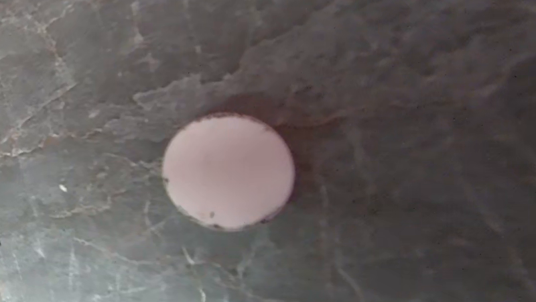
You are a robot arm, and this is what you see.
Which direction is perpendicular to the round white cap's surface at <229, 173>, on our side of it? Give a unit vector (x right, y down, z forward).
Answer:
x=0.02, y=-0.03, z=-1.00
